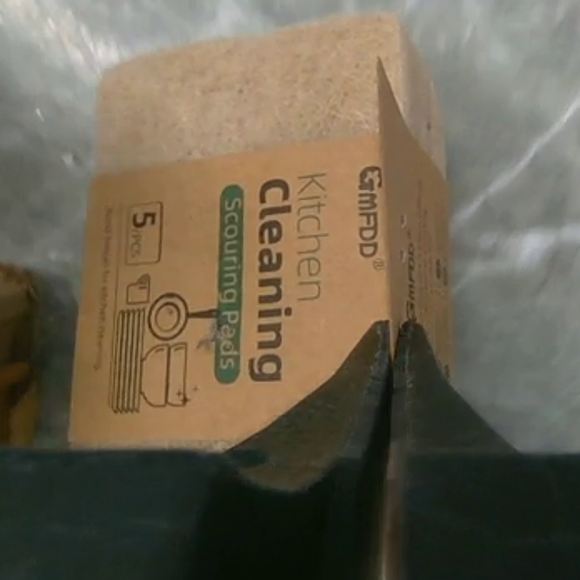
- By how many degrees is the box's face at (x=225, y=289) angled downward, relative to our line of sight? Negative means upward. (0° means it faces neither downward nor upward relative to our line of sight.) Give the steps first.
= Normal (right, down, forward): [-0.46, -0.12, -0.88]
Result: -8
